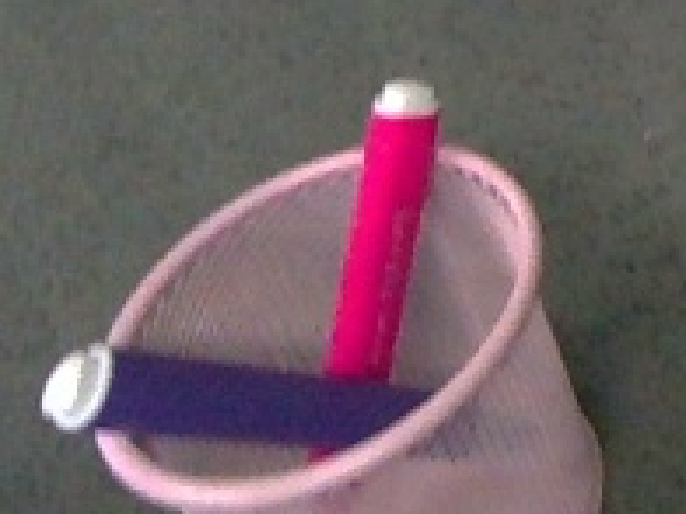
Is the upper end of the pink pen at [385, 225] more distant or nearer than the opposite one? nearer
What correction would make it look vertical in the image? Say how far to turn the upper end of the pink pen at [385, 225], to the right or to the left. turn it left by 11°
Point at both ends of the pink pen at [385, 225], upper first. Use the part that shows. [414, 81] and [354, 379]
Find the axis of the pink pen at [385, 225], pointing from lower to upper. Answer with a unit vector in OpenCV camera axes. (0.10, -0.91, -0.39)
